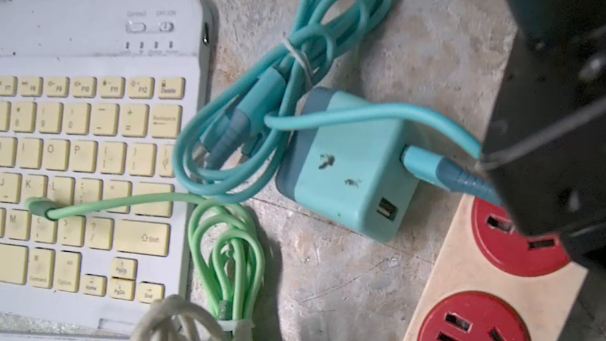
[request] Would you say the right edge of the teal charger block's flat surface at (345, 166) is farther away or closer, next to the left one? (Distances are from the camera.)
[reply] closer
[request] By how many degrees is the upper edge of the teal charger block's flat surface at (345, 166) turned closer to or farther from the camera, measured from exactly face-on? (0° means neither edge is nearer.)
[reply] 25° farther
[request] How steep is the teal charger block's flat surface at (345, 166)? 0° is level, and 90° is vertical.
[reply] 10°
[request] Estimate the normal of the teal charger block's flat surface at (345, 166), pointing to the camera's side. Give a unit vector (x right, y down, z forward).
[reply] x=-0.51, y=-0.37, z=-0.78
